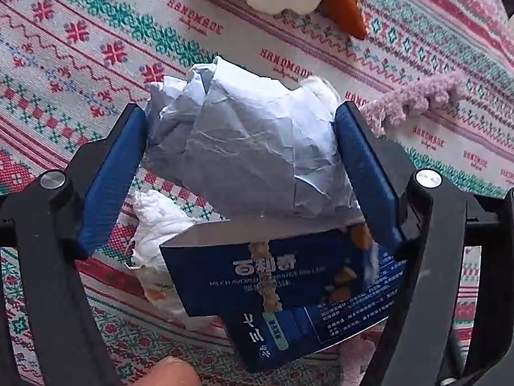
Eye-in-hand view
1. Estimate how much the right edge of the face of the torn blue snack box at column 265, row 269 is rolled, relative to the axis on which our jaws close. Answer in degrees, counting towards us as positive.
4
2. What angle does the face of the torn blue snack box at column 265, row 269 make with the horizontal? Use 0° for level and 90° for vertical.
31°
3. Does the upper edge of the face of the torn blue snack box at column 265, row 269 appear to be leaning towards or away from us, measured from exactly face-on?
towards us
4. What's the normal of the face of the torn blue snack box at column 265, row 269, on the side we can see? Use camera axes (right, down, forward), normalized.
[-0.02, 0.49, -0.87]
